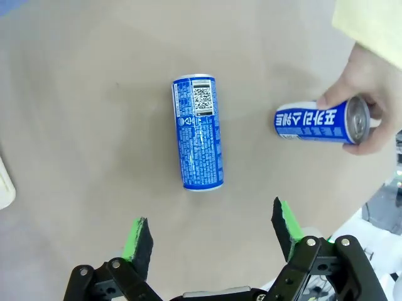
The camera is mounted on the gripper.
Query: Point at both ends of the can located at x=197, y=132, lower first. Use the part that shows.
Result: x=205, y=190 and x=189, y=74
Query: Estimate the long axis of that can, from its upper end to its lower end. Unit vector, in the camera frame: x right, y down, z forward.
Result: x=0.13, y=0.98, z=0.16
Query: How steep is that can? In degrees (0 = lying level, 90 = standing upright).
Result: 1 degree
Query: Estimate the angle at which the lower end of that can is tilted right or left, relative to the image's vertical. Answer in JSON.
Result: {"direction": "right", "degrees": 8}
